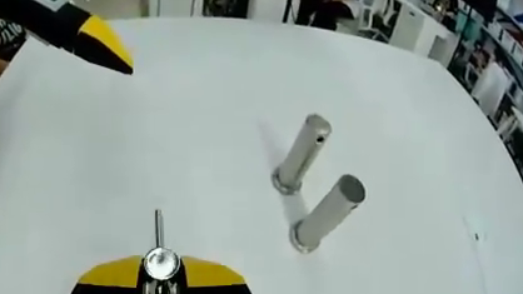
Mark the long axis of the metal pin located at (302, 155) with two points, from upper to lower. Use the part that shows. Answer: (322, 118) and (279, 190)
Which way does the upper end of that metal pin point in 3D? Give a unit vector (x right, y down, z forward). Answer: [0.31, -0.68, -0.66]
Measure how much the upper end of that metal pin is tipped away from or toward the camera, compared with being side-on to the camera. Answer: Toward by 40 deg
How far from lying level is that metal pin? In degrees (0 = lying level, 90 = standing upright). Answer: 88 deg
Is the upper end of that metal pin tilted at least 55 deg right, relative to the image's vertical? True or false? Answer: False
